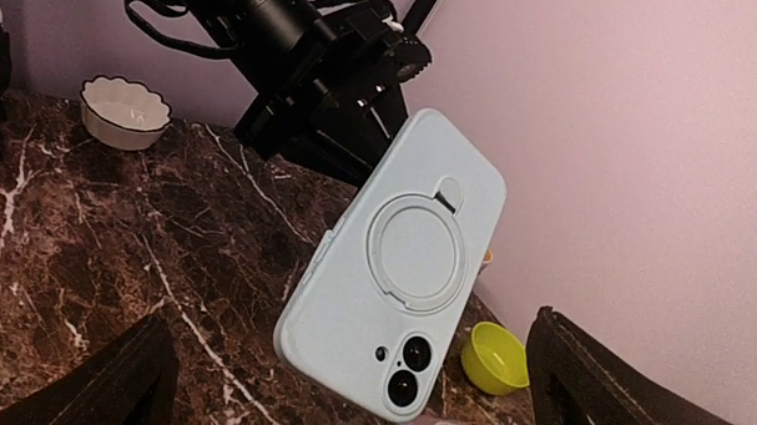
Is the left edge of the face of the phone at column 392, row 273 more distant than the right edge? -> No.
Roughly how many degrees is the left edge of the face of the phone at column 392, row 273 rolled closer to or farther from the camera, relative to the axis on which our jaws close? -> 29° closer.
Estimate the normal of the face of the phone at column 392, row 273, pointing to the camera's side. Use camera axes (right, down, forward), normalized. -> (0.53, -0.22, -0.82)
